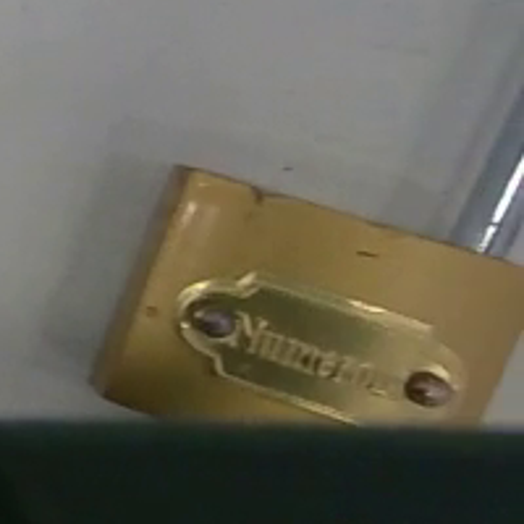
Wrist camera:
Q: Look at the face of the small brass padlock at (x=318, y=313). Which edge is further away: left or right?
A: The right edge
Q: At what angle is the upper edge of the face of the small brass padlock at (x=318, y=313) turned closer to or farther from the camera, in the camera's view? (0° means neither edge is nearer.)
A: Closer to the camera by 6°
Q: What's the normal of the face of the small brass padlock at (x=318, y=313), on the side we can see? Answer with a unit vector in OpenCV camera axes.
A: (0.19, 0.07, -0.98)
